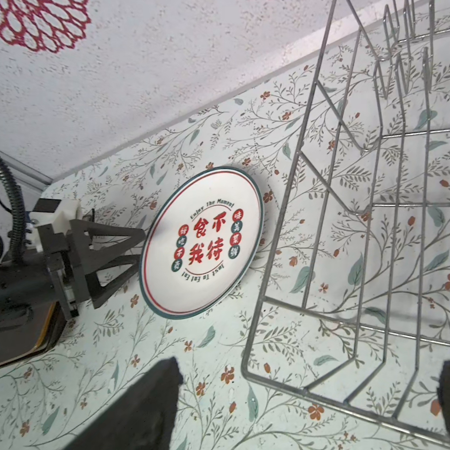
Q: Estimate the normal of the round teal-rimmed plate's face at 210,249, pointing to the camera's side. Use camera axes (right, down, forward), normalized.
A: (-0.60, -0.39, -0.69)
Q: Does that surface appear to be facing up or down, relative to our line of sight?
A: Up.
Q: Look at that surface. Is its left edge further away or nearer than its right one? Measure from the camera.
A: Further away.
